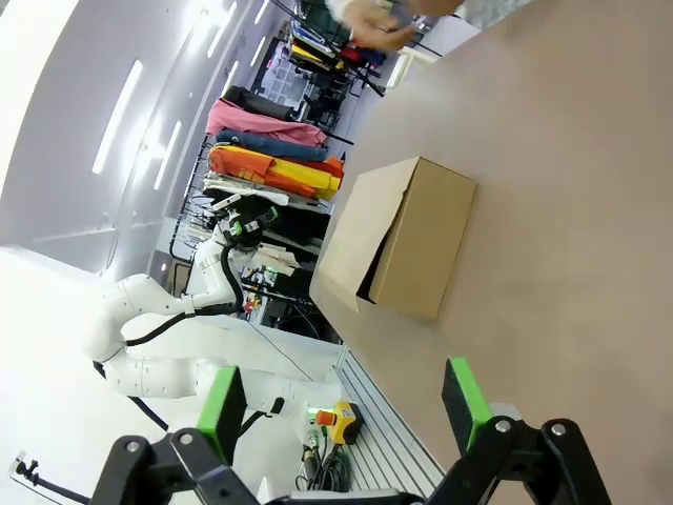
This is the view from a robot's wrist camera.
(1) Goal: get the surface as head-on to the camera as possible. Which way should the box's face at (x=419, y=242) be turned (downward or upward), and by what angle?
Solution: Turn it 5 degrees upward
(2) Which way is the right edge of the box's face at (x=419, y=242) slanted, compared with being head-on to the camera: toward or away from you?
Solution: Away from me
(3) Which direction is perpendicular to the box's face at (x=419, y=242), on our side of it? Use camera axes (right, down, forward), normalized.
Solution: (0.22, 0.11, -0.97)
